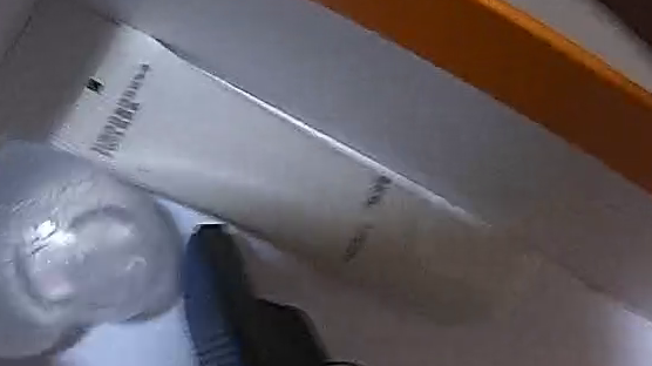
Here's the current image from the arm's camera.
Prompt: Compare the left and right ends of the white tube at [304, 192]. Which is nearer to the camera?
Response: The left end.

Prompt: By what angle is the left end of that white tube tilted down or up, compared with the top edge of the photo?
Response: Up by 27 degrees.

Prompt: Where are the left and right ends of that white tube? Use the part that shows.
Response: [80, 79] and [523, 302]

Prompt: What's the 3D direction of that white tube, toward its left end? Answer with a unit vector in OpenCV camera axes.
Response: (-0.88, -0.44, -0.15)

